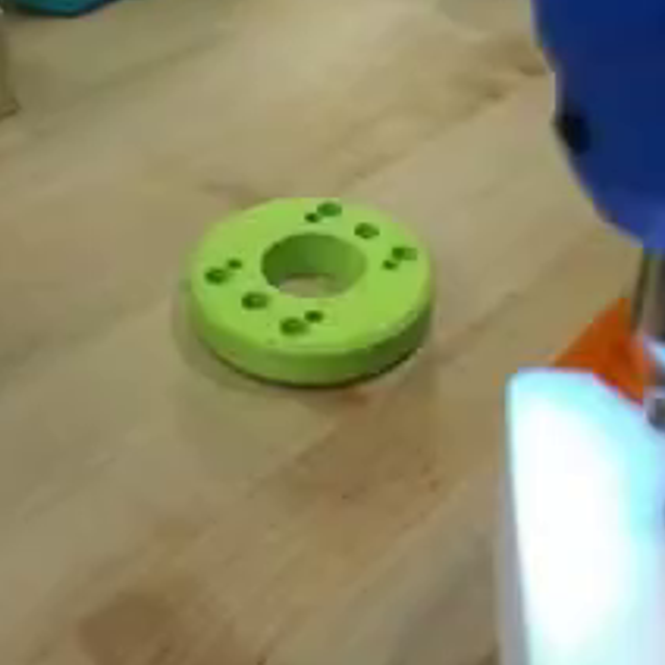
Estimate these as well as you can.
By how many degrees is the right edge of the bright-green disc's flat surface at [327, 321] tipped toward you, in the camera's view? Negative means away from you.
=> -1
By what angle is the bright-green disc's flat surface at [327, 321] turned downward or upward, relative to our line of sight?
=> 48 degrees up
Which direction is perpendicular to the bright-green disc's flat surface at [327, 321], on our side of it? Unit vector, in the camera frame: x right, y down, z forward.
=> x=0.02, y=-0.73, z=-0.68
